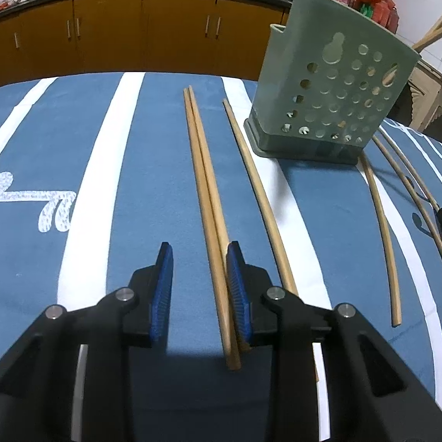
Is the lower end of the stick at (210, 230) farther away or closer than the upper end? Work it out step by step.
Ends: lower (234, 370); upper (185, 89)
Axis, upper to lower (right, down, forward): [0.18, 0.84, -0.52]
Result: closer
